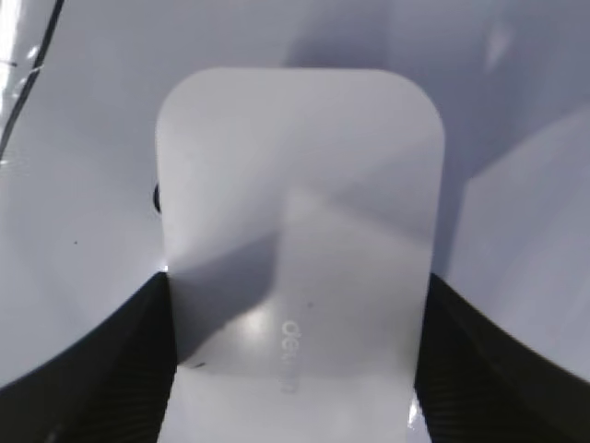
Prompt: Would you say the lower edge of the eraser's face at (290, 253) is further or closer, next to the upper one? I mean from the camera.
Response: Further

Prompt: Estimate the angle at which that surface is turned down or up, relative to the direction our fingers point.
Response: Up by 6 deg

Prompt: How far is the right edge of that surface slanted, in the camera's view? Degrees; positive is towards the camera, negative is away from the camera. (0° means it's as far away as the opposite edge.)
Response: 4

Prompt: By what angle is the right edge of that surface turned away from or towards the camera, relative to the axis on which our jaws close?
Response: Towards the camera by 5 deg

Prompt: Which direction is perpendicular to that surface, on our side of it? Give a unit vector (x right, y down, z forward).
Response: x=-0.06, y=0.35, z=-0.93

